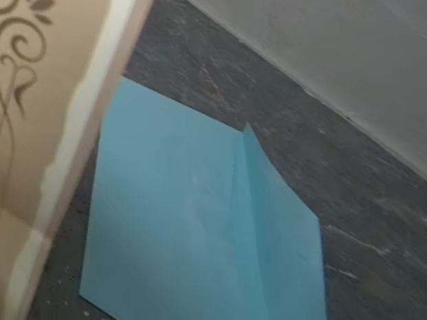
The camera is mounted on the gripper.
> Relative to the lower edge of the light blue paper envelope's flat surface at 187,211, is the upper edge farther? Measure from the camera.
Yes.
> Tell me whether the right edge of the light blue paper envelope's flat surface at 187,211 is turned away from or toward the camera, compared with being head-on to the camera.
Away from the camera.
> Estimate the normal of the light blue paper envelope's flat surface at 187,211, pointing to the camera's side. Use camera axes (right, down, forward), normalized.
x=0.49, y=-0.56, z=-0.67
